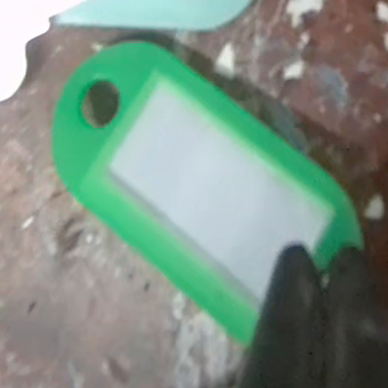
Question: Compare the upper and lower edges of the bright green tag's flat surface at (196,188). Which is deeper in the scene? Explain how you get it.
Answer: Normal (right, down, forward): [-0.34, 0.23, -0.91]
Result: lower

